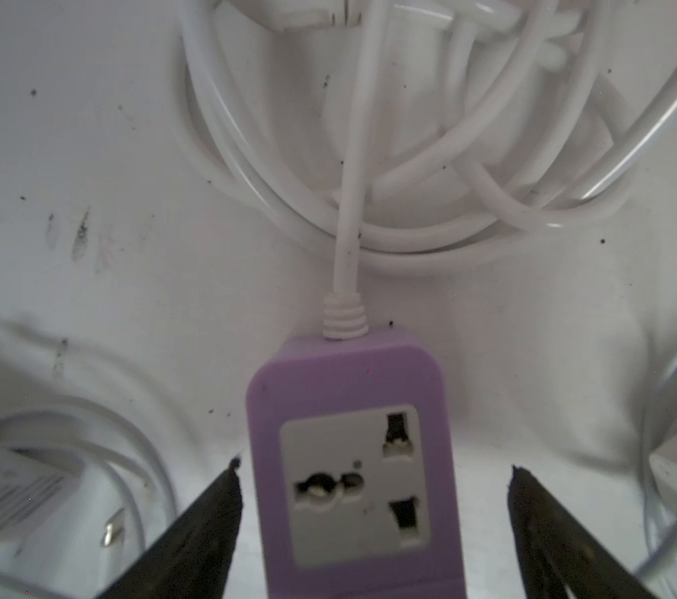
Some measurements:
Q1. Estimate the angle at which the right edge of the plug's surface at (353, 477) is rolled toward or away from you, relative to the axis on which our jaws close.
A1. away by 2 degrees

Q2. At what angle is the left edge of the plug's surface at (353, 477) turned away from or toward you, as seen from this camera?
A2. 0 degrees

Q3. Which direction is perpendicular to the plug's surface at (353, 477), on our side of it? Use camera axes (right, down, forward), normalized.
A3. (-0.06, 0.03, -1.00)

